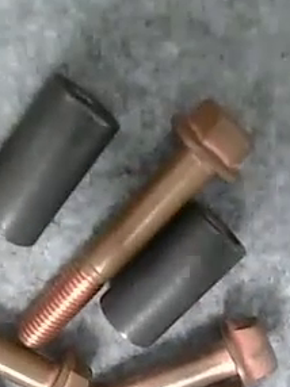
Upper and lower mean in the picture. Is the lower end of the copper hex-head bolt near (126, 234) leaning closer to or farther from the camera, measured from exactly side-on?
farther
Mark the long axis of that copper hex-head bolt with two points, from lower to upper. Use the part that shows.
(22, 342) and (236, 120)
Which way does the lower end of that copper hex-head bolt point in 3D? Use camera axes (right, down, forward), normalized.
(-0.67, 0.70, 0.25)
